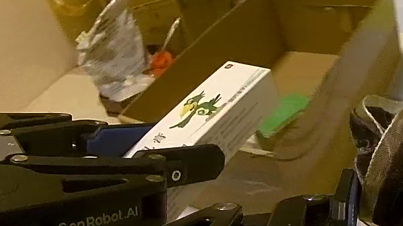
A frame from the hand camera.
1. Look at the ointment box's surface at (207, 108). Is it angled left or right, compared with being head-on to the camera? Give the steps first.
Normal (right, down, forward): (-0.35, -0.74, -0.58)
Result: left
